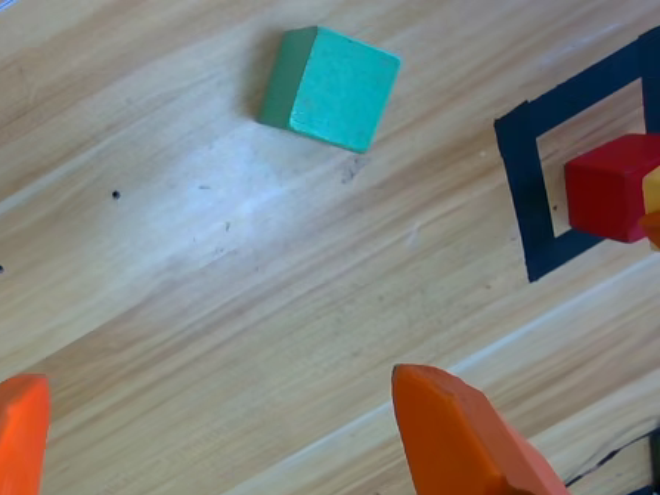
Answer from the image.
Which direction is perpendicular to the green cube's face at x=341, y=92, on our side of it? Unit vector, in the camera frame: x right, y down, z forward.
[0.41, 0.26, -0.87]

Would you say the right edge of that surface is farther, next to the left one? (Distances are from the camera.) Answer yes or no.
yes

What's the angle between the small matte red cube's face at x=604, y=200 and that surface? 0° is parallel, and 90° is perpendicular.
90°

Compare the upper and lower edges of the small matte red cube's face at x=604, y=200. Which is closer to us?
the upper edge

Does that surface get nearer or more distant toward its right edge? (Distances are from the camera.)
nearer

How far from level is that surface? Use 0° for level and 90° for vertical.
90°

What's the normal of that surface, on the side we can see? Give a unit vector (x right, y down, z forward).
[-0.88, 0.38, -0.30]

